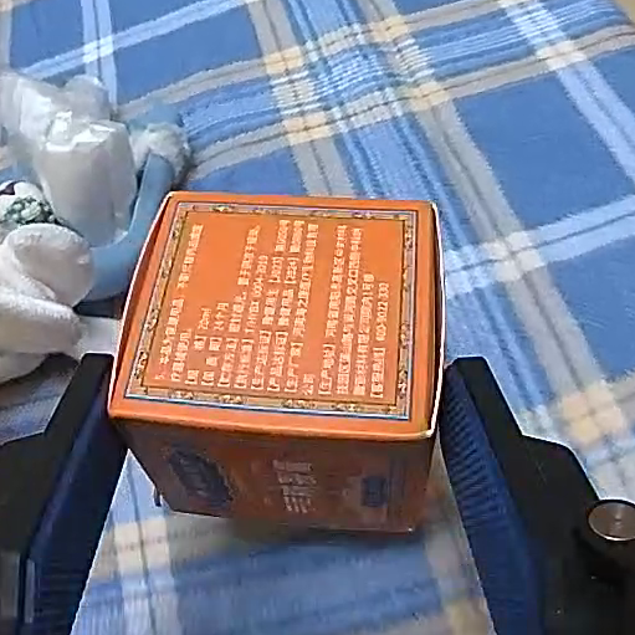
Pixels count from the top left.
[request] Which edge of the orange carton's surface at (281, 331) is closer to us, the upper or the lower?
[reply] The lower edge.
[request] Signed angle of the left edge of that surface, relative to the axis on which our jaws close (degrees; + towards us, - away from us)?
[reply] -6
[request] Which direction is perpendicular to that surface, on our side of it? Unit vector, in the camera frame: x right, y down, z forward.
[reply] (-0.07, -0.47, -0.88)
